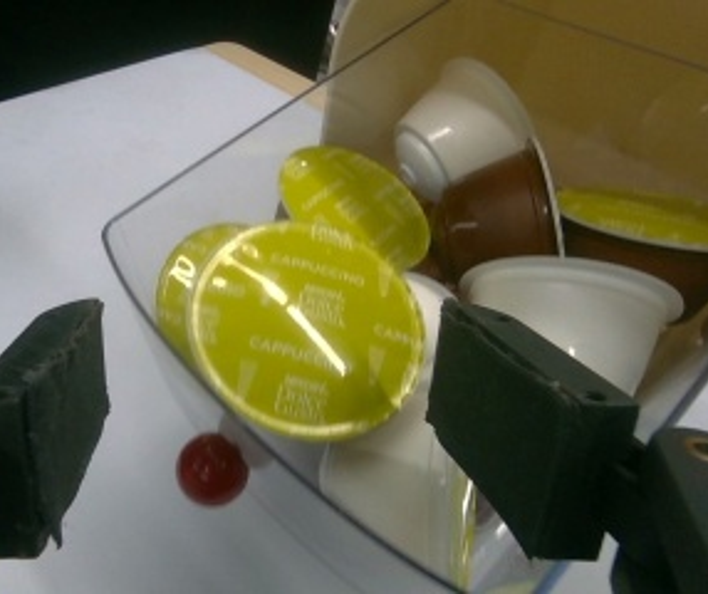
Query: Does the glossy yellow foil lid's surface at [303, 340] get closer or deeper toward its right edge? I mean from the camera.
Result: deeper
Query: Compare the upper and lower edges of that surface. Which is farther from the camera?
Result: the upper edge
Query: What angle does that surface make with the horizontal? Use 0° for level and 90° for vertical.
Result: 20 degrees
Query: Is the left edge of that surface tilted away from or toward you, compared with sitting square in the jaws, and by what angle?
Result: toward me by 2 degrees
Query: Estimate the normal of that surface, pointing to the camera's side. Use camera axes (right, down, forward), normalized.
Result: [0.27, -0.41, -0.87]
